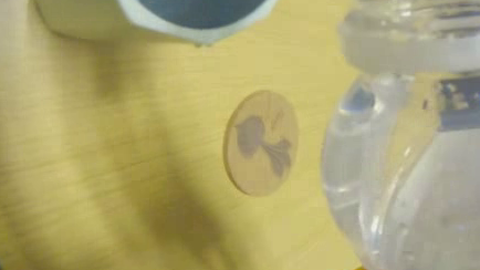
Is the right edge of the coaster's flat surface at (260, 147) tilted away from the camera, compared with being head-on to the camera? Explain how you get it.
Normal (right, down, forward): x=0.74, y=0.10, z=-0.67
Result: yes
